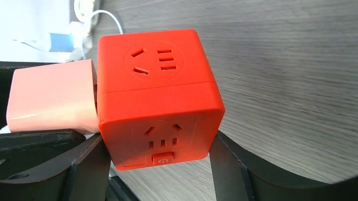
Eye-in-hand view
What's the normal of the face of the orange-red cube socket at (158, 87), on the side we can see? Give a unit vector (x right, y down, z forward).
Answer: [0.08, -0.61, -0.79]
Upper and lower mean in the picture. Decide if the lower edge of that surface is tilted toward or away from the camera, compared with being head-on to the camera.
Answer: toward the camera
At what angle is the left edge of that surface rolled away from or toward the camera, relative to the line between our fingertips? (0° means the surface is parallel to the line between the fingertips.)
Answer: toward the camera by 2°
